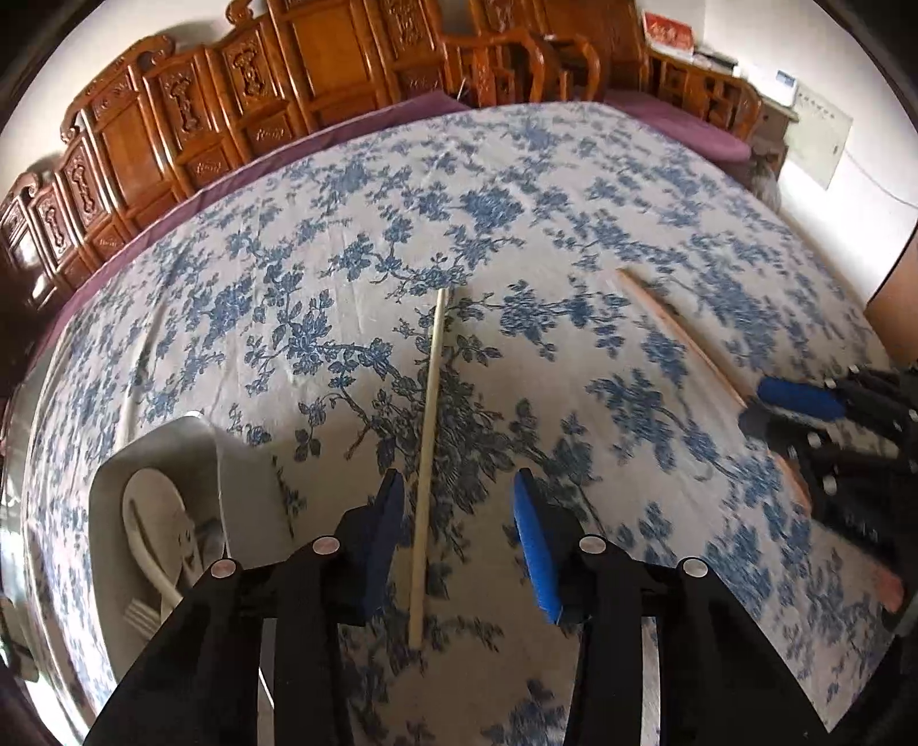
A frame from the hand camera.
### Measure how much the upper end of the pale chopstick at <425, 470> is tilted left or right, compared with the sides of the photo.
5 deg right

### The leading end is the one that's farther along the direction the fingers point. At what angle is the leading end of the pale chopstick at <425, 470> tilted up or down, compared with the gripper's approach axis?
47 deg up

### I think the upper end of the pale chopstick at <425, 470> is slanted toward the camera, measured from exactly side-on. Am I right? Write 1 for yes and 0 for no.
0

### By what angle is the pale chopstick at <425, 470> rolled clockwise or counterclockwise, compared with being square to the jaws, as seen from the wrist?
4 deg clockwise

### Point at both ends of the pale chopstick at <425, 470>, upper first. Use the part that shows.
<442, 288> and <413, 650>

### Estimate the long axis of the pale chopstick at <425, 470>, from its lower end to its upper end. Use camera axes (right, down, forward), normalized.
(0.05, -0.86, 0.50)

